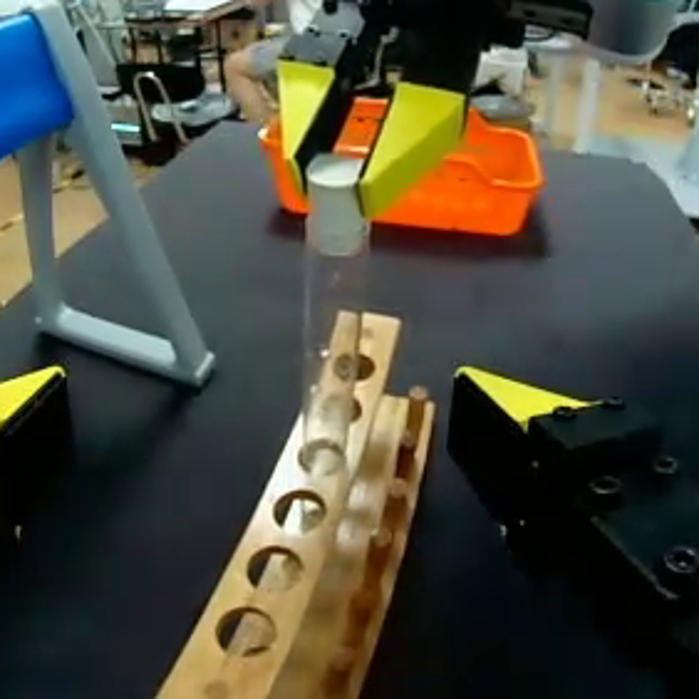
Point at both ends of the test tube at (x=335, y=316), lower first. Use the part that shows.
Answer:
(x=323, y=477) and (x=341, y=154)
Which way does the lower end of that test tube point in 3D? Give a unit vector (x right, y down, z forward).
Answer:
x=-0.06, y=0.75, z=0.66
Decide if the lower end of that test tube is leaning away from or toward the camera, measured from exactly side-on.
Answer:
Away.
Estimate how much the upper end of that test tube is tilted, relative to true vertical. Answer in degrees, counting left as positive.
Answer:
-2
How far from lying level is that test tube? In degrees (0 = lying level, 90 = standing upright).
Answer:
86 deg.
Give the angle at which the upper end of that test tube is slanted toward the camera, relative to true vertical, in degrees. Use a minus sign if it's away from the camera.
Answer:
-3
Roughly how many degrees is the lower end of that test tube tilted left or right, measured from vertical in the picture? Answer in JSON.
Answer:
{"direction": "left", "degrees": 3}
